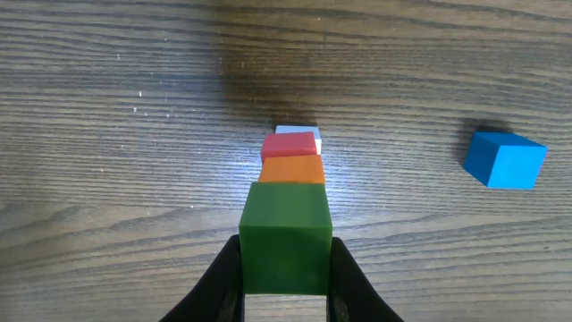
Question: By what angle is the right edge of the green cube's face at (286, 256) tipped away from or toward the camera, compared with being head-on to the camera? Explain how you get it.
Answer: Normal (right, down, forward): x=-0.06, y=0.21, z=-0.98
Result: 4° toward

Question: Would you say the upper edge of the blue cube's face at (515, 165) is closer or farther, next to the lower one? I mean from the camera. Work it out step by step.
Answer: Normal (right, down, forward): x=-0.08, y=0.34, z=-0.94
Result: closer

